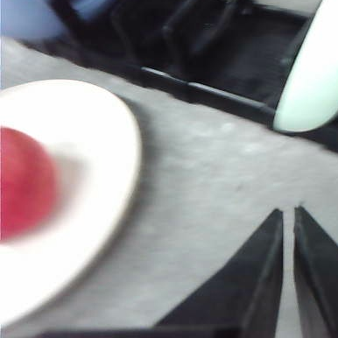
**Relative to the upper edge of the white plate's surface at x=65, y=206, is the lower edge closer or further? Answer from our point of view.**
closer

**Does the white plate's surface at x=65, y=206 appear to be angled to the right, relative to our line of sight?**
nope

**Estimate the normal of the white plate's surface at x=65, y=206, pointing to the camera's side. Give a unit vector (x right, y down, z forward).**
[-0.37, -0.50, -0.78]

